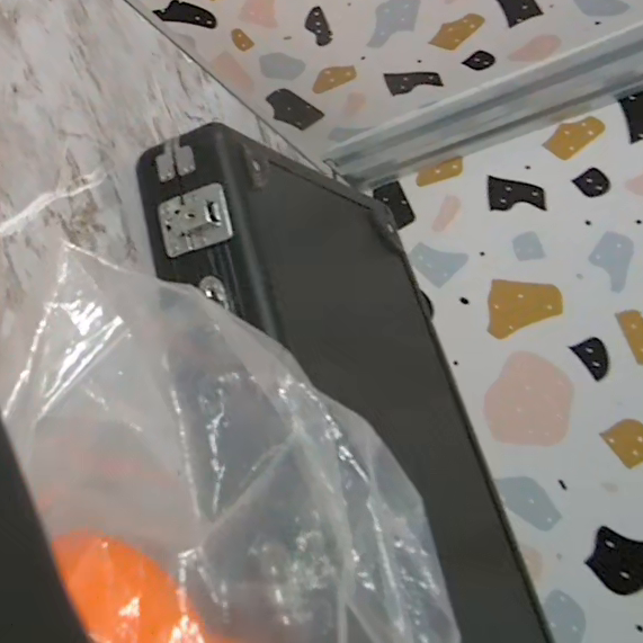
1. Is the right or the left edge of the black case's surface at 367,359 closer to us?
Left.
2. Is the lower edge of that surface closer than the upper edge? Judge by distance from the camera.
Yes.
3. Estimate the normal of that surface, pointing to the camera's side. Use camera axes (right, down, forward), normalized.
[0.86, -0.28, -0.43]
